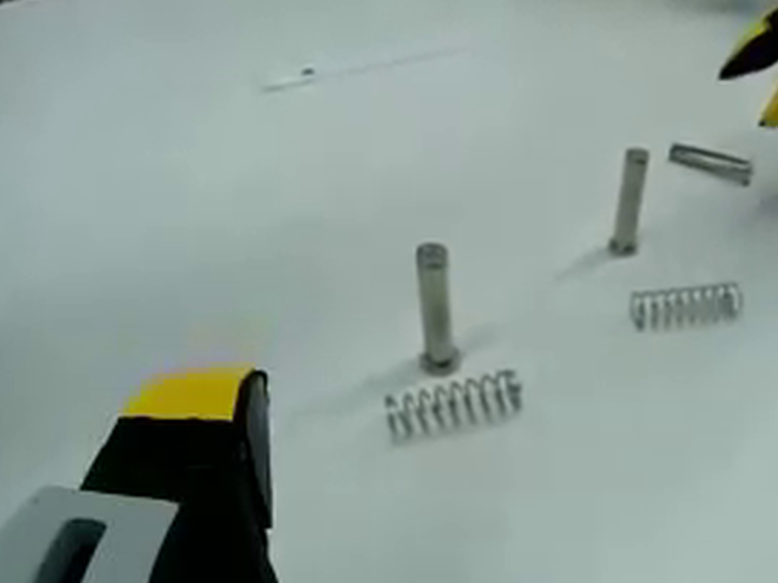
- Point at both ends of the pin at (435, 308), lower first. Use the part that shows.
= (440, 374) and (431, 242)
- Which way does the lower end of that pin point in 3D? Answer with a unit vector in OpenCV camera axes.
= x=0.07, y=0.75, z=0.66
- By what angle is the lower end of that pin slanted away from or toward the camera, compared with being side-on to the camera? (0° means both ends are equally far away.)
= 44° away from the camera
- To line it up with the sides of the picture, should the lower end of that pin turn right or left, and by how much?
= Turn it 4° left
